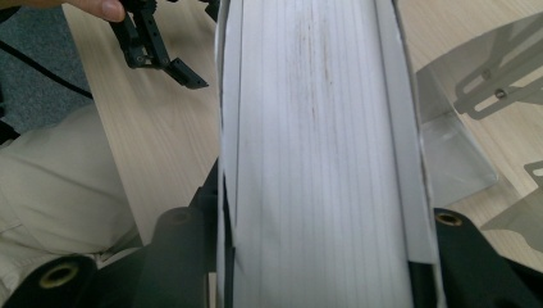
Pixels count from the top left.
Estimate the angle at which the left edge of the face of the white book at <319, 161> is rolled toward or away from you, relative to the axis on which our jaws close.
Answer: Away from me by 4 deg.
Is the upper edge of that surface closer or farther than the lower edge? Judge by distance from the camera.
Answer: Farther.
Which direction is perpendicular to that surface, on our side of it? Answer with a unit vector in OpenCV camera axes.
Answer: [-0.05, -0.23, -0.97]
